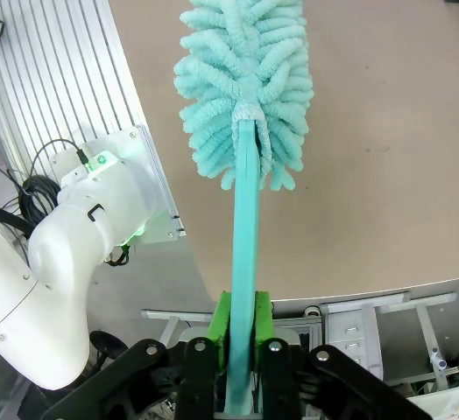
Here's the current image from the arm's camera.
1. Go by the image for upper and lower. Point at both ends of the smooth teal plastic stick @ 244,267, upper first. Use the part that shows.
250,120 and 235,414
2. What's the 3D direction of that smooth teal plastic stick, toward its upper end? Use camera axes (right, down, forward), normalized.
[0.05, -0.99, 0.10]
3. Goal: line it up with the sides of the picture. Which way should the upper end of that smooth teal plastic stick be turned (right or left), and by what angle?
turn it left by 3°
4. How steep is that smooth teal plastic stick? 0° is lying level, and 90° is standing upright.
34°
